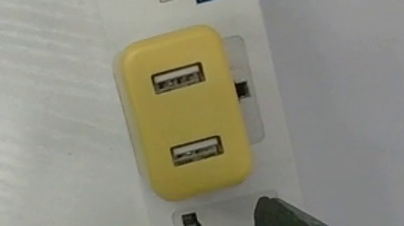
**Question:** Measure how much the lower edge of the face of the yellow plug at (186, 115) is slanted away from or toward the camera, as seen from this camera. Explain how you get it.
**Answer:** Normal (right, down, forward): x=0.14, y=0.04, z=-0.99
Result: 3 degrees away

